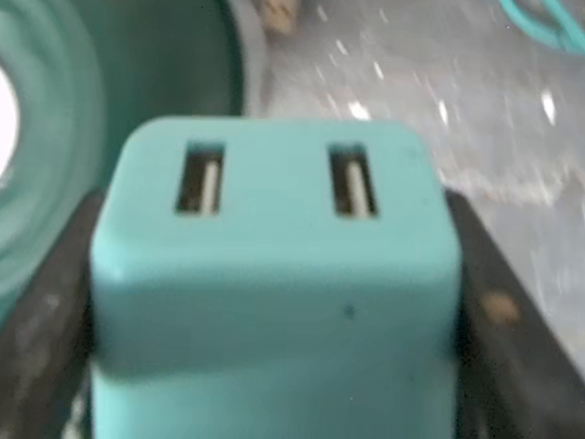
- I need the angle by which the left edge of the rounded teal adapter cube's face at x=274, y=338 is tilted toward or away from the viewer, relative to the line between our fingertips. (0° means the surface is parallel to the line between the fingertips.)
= 2° toward the viewer
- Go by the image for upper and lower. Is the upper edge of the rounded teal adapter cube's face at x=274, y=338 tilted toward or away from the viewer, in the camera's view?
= Toward the viewer
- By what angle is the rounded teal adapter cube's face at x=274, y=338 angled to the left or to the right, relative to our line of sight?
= 1° to the right
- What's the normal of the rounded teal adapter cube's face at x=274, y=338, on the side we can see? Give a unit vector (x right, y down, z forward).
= [0.03, 0.62, -0.79]
